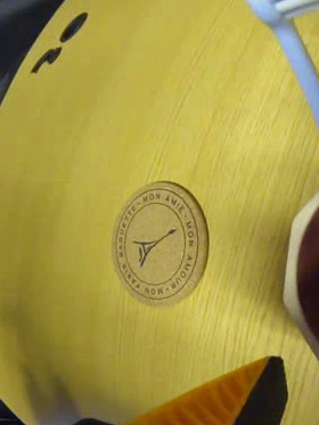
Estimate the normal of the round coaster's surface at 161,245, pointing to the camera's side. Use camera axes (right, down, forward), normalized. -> (-0.67, -0.15, -0.73)
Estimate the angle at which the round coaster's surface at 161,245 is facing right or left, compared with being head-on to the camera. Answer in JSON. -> {"direction": "left", "degrees": 42}
